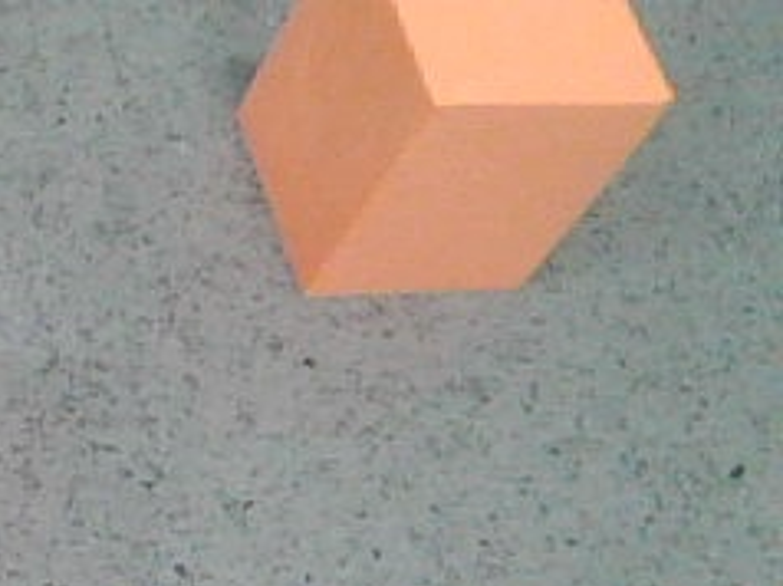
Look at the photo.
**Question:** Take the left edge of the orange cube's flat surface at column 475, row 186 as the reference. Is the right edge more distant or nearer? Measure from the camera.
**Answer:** More distant

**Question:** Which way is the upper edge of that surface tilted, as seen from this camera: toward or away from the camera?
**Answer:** Toward

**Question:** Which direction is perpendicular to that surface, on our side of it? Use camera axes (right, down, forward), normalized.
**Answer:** (0.31, 0.78, -0.54)

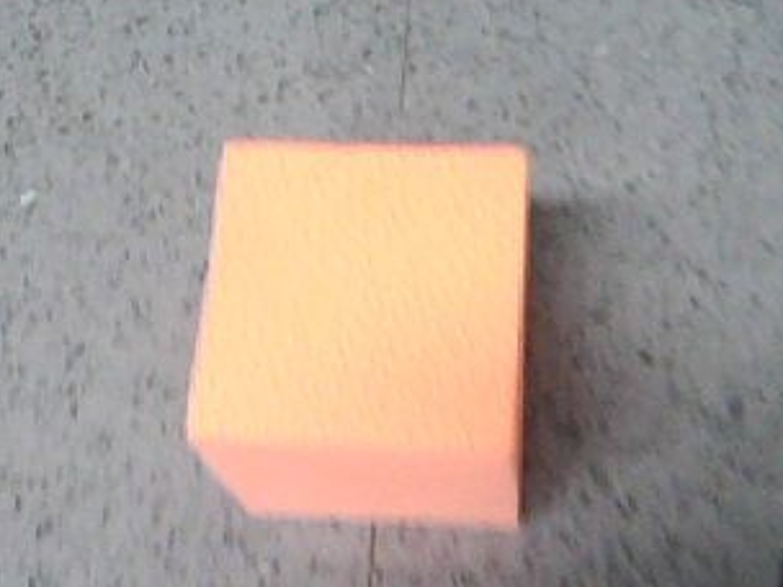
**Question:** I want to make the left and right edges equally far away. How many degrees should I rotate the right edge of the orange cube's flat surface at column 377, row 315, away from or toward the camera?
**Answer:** Turn it 7° away from the camera

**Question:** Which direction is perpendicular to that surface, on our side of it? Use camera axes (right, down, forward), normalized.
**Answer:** (-0.10, -0.39, -0.92)

